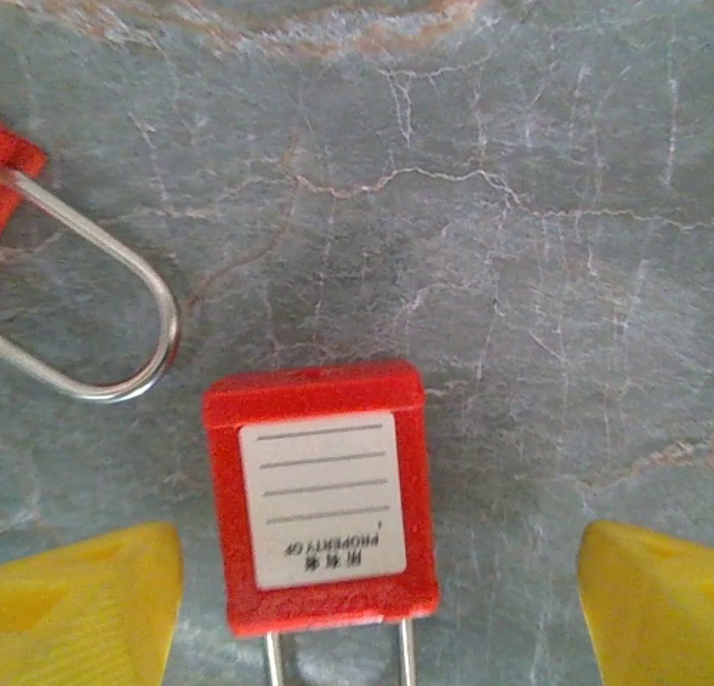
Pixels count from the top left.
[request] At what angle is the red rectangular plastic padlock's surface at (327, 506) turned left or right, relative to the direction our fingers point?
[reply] right by 4 degrees
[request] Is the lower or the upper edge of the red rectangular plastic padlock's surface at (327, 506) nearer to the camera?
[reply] the upper edge
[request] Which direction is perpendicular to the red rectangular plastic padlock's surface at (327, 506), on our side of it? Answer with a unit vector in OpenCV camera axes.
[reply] x=0.03, y=0.09, z=-1.00
